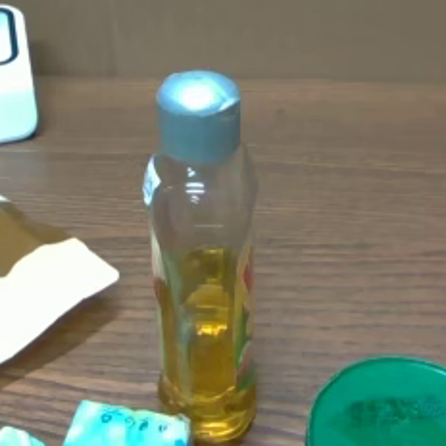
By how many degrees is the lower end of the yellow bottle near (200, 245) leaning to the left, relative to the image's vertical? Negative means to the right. -2
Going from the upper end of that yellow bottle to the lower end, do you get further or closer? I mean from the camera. Further
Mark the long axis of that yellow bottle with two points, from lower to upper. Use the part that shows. (206, 441) and (195, 71)
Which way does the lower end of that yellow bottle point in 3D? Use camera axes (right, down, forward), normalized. (0.01, 0.86, 0.50)
